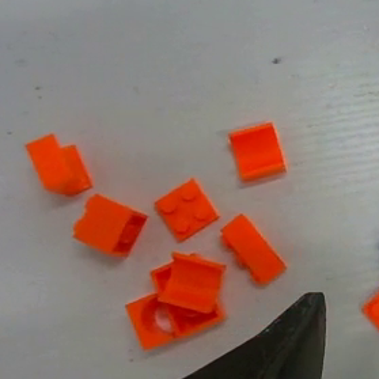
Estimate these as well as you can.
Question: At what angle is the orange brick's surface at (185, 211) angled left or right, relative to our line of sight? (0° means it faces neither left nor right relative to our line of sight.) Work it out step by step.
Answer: Normal (right, down, forward): (-0.21, -0.07, -0.97)
Result: 13° left

